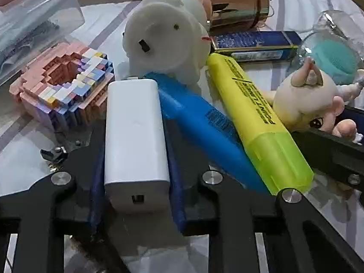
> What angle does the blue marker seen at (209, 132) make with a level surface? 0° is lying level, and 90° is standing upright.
5 deg
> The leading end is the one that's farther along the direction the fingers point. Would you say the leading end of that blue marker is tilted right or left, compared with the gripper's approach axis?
left
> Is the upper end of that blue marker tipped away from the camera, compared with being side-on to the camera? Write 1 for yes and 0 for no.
1
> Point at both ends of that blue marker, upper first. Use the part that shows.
(151, 70) and (265, 193)
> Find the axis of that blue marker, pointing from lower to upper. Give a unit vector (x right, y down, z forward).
[-0.64, -0.74, 0.21]
